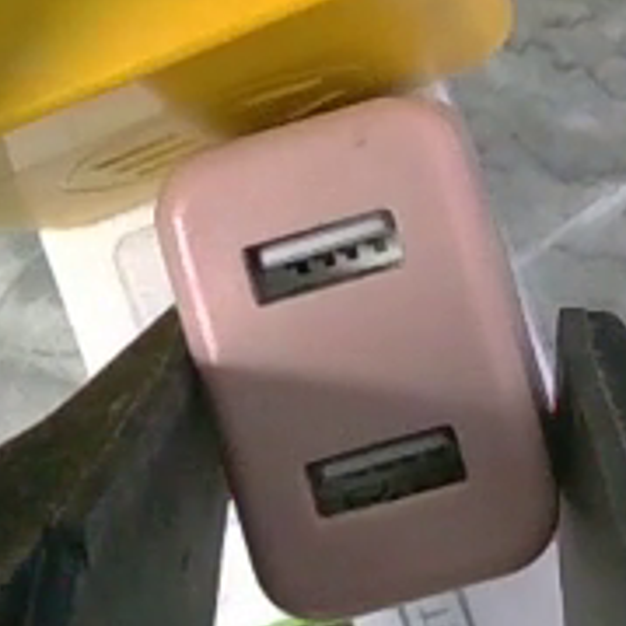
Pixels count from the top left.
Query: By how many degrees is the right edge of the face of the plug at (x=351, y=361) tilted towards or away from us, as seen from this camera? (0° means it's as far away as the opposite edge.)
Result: towards by 5°
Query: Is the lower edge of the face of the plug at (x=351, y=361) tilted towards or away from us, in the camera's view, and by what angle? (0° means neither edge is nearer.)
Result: away by 8°
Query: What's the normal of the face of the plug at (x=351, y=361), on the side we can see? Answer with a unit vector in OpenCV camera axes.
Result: [-0.12, 0.11, -0.99]
